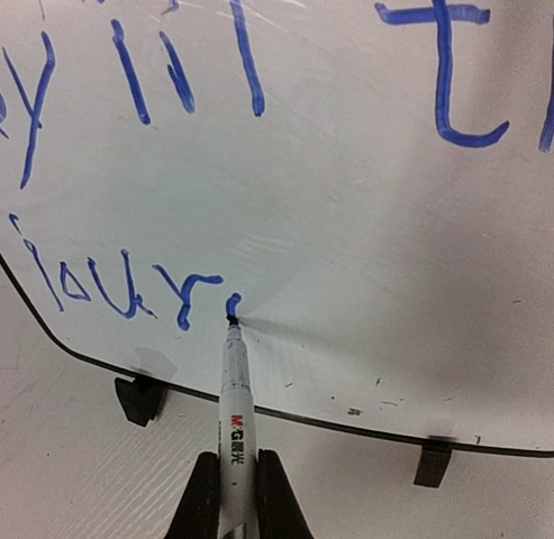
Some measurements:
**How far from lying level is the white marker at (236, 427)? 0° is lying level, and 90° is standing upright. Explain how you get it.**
Ends: lower (237, 537); upper (236, 317)
Axis, upper to lower (right, down, forward): (0.09, 0.50, -0.86)
Up: (-0.20, -0.44, -0.88)
Result: 31 degrees.

